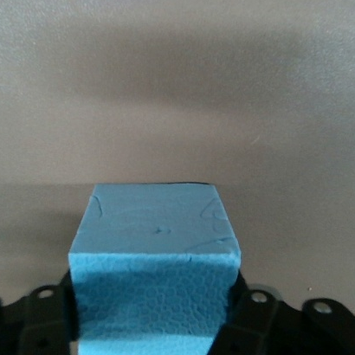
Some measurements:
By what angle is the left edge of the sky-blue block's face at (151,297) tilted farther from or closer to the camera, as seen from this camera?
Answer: 0°
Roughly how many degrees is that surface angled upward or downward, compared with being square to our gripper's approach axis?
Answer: down by 13°
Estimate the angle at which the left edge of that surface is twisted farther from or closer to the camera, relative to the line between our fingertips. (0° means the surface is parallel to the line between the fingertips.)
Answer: closer by 4°
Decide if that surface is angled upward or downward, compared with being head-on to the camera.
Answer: down
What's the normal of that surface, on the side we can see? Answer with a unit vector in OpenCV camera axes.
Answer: (0.07, 0.39, -0.92)
